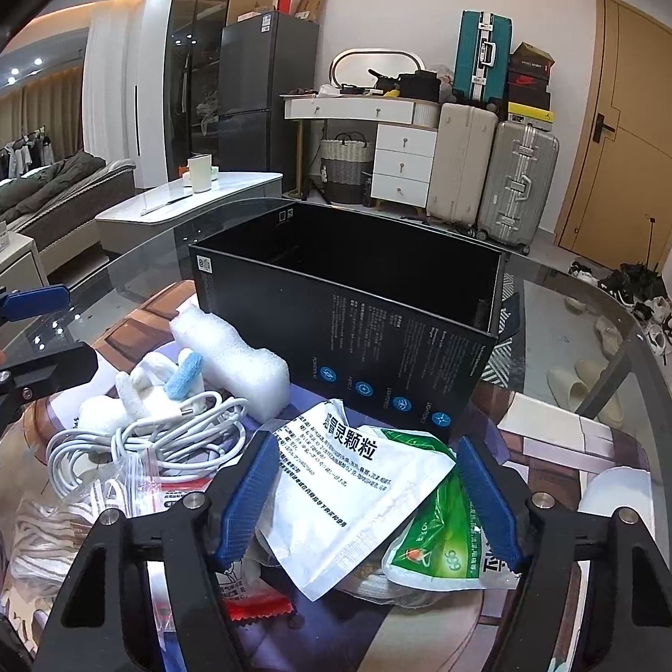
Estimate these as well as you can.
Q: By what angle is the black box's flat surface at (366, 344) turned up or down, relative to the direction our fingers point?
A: Down by 23°.
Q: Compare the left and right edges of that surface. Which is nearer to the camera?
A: Right.
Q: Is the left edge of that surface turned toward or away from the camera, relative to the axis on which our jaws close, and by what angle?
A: Away by 22°.
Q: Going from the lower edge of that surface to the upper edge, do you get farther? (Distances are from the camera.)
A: Nope.
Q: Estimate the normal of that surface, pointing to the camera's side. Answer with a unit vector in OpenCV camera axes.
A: [-0.45, 0.52, -0.73]
